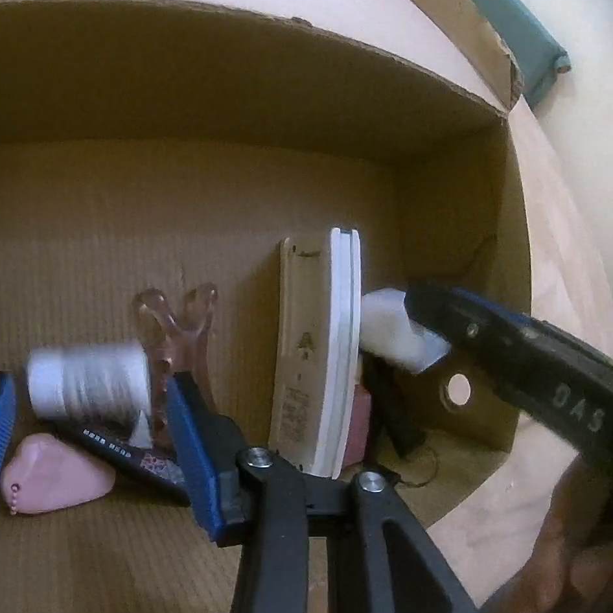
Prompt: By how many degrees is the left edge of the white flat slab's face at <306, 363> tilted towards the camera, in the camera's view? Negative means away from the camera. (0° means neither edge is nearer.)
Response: -52

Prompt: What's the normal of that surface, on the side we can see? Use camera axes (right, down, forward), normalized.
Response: x=-0.79, y=-0.02, z=-0.61

